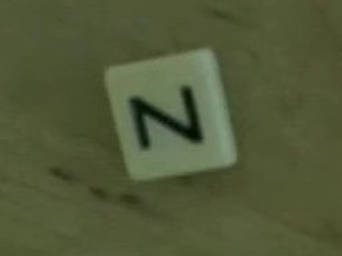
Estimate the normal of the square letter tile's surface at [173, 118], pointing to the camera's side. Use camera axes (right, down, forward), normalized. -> x=-0.40, y=0.13, z=-0.91
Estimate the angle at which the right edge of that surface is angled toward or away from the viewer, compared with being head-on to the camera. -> toward by 24 degrees
